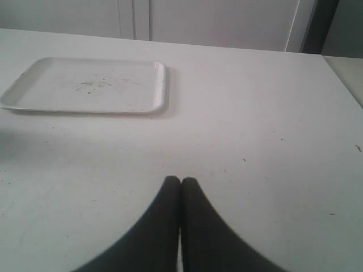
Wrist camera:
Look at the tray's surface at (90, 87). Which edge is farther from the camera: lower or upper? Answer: upper
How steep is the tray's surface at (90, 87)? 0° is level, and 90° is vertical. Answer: 0 deg
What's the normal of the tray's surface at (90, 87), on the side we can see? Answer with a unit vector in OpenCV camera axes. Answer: (0.05, -0.78, -0.63)
